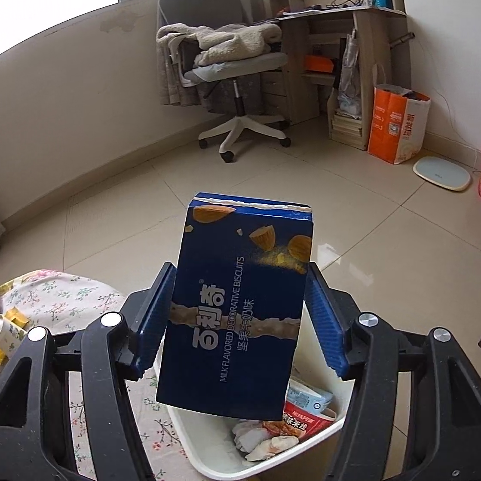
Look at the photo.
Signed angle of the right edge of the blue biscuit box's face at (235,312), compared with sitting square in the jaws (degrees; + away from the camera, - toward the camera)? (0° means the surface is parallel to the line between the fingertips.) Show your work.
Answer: Normal (right, down, forward): [-0.01, -0.14, -0.99]
Line between the fingertips: [1.00, 0.00, 0.00]
Result: -1
